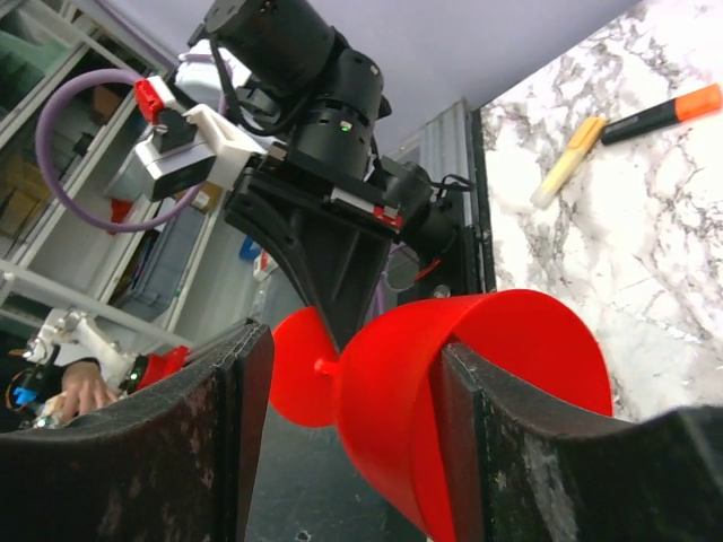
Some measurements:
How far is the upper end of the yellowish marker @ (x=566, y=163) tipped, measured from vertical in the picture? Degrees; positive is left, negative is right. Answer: -36
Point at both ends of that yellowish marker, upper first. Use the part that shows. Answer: (x=600, y=117) and (x=535, y=206)
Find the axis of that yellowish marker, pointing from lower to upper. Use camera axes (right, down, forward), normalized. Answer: (0.55, -0.82, -0.16)
